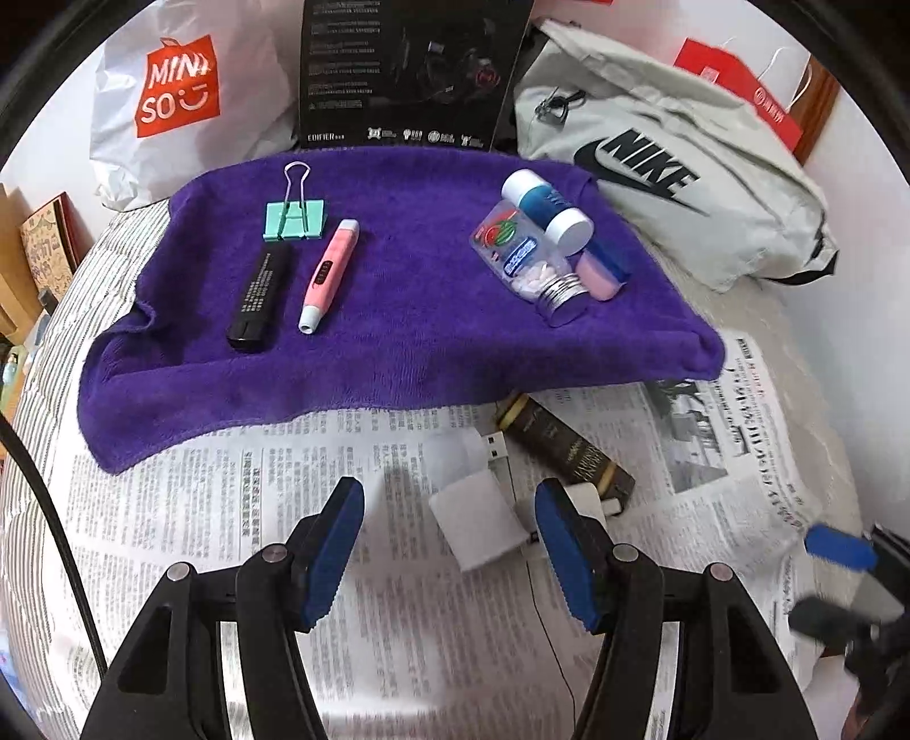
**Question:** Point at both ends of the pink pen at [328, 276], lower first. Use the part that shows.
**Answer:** [306, 334] and [353, 219]

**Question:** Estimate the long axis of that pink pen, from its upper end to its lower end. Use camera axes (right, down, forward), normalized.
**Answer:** [-0.07, 0.86, -0.51]

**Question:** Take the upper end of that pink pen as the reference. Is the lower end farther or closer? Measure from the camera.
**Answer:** Closer

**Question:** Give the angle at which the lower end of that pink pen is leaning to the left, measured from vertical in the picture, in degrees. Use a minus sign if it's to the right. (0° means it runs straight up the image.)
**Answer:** 22

